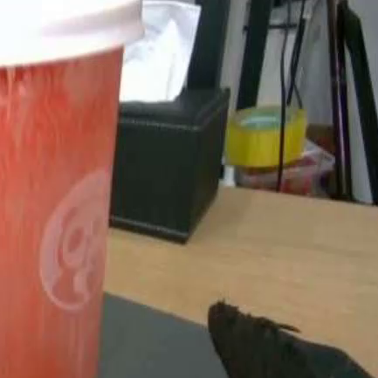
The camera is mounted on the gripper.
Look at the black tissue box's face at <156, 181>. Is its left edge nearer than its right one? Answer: no
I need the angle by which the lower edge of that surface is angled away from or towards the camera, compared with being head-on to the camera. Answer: 16° away
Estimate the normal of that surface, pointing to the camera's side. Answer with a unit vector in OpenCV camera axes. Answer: (-0.18, 0.28, -0.94)
